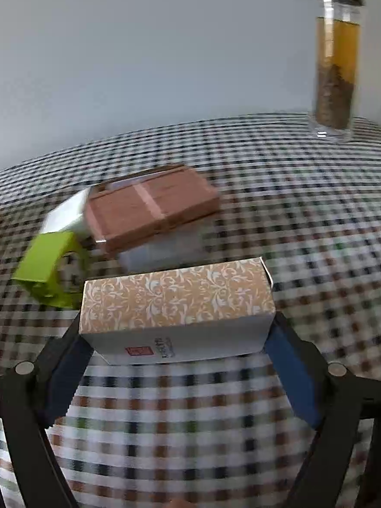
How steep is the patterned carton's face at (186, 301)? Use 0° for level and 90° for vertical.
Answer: 6 degrees.
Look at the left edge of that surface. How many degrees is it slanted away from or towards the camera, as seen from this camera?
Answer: Away from the camera by 5 degrees.
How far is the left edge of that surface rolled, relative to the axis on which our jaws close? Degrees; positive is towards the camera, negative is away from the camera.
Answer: -6
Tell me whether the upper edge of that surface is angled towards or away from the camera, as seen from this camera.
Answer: Away from the camera.
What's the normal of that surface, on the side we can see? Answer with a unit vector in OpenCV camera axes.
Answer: x=-0.07, y=-0.57, z=-0.82
